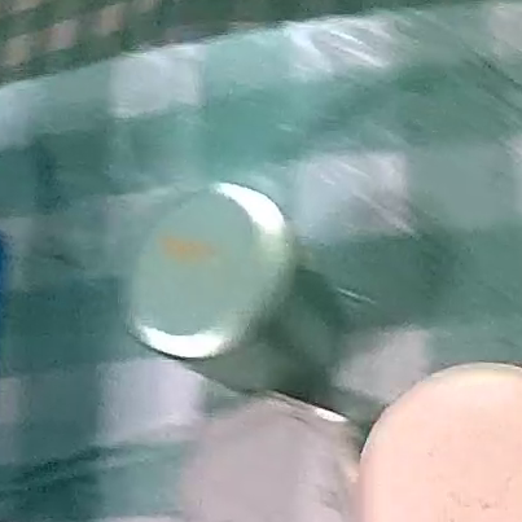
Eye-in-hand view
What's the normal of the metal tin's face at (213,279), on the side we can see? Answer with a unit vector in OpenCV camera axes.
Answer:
[-0.29, -0.33, -0.90]
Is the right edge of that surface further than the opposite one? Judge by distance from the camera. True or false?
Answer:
false
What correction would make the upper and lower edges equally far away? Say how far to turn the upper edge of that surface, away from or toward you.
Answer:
turn it toward me by 19°
